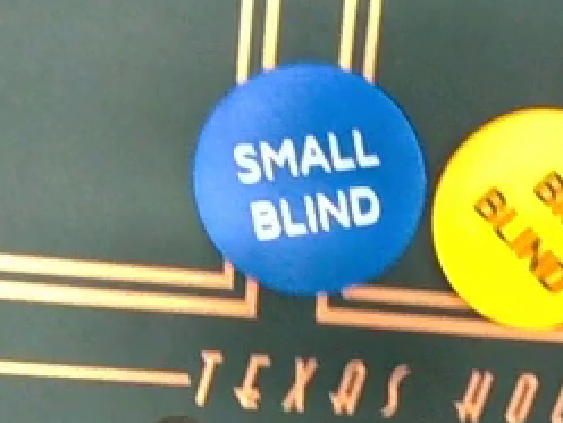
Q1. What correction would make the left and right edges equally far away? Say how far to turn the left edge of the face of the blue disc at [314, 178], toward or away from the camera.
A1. Turn it toward the camera by 2°.

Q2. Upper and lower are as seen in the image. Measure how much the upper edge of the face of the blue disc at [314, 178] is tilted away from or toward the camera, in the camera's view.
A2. Toward by 6°.

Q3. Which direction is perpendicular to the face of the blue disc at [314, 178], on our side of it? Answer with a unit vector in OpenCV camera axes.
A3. x=-0.07, y=0.14, z=-0.99

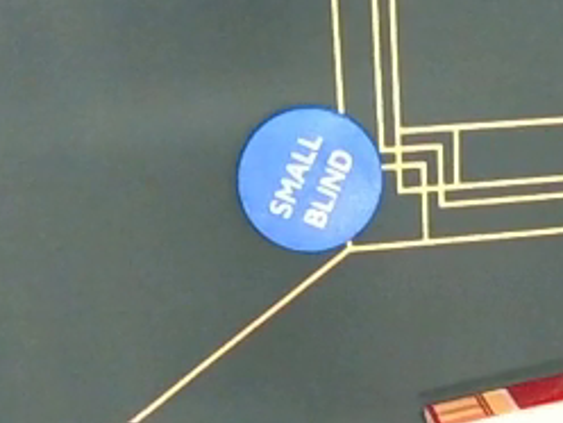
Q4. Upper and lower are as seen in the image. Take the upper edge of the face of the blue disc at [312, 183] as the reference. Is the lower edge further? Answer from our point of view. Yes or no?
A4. Yes.

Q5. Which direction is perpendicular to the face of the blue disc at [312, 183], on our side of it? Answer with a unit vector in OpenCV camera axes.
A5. x=0.07, y=0.20, z=-0.98

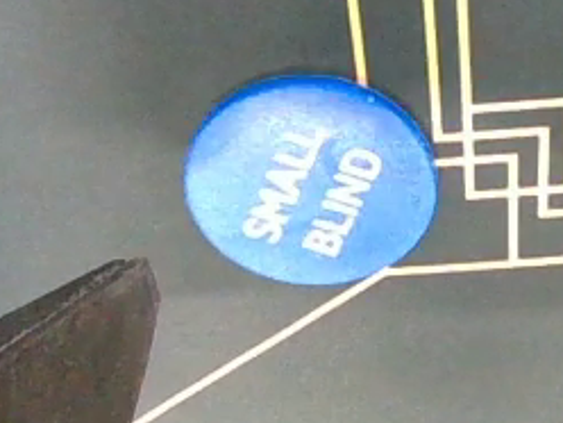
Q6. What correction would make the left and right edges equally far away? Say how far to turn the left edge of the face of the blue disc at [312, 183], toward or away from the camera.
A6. Turn it toward the camera by 4°.

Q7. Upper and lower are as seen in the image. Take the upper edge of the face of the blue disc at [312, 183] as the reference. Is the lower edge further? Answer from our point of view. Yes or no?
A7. Yes.

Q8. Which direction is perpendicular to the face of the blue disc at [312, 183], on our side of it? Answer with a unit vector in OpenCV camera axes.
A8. x=-0.08, y=0.61, z=-0.79

